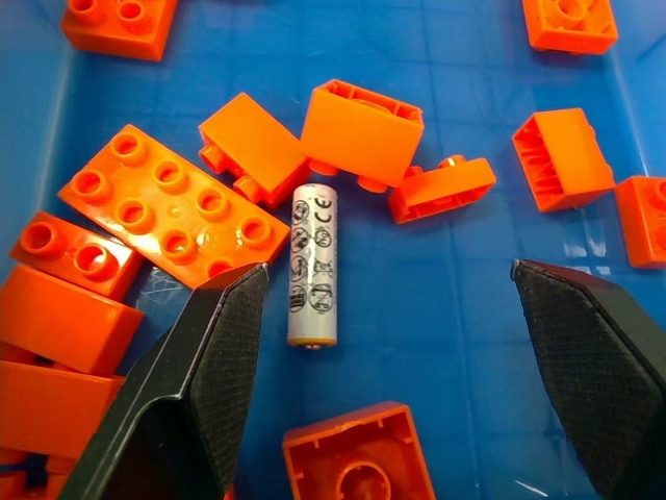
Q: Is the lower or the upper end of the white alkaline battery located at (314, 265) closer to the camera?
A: Lower.
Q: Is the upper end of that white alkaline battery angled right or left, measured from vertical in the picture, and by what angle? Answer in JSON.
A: {"direction": "right", "degrees": 2}
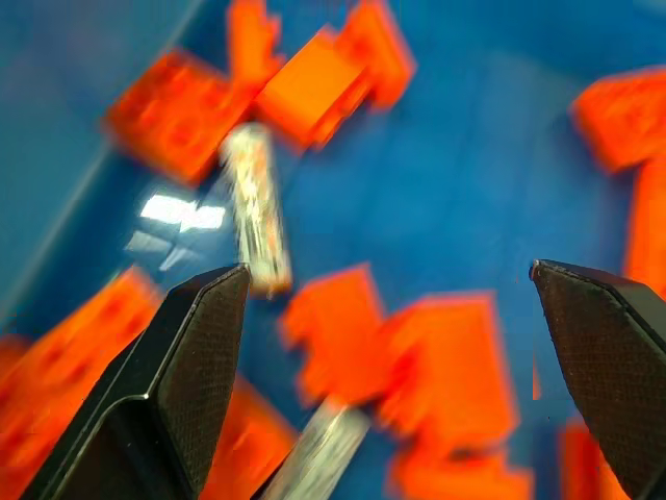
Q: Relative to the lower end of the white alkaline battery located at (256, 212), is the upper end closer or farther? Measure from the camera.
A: Farther.
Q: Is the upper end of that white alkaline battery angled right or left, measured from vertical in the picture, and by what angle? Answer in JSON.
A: {"direction": "left", "degrees": 11}
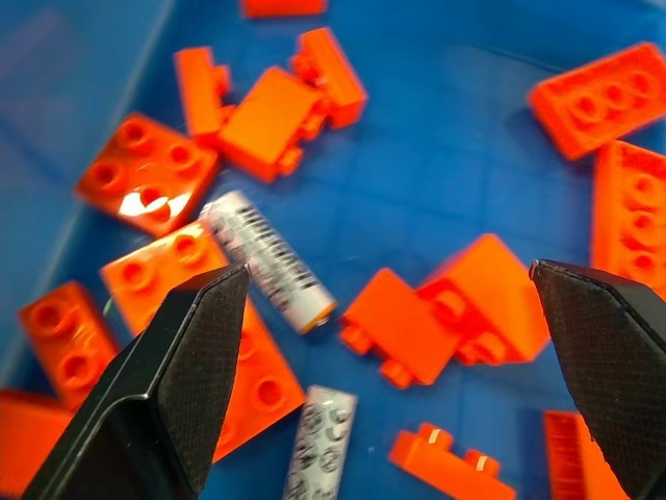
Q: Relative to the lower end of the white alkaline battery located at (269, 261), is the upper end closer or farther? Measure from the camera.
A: Farther.
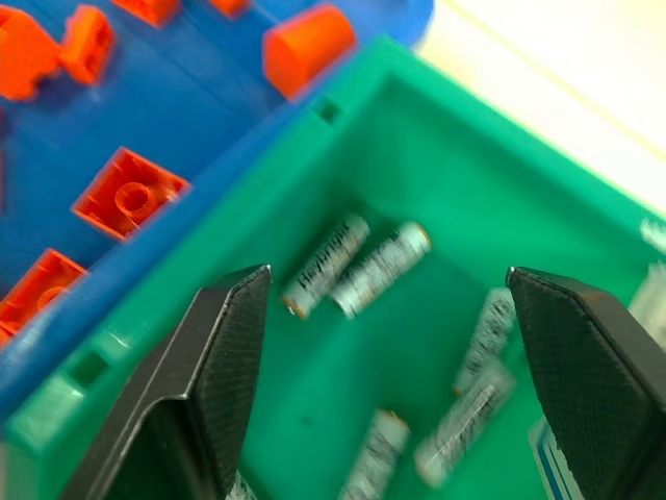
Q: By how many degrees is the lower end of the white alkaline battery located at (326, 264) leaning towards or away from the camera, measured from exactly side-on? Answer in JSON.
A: {"direction": "towards", "degrees": 13}
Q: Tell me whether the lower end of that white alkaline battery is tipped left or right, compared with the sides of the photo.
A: Left.
